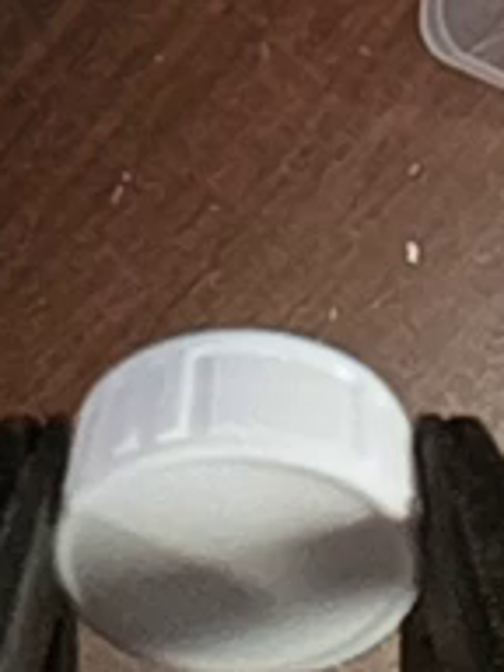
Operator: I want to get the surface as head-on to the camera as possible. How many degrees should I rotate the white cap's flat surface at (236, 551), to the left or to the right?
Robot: turn it 1 deg right
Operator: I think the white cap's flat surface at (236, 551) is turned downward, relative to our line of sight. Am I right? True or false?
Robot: true
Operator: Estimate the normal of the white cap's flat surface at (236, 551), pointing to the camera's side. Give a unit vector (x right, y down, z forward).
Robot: (0.00, 0.62, -0.79)
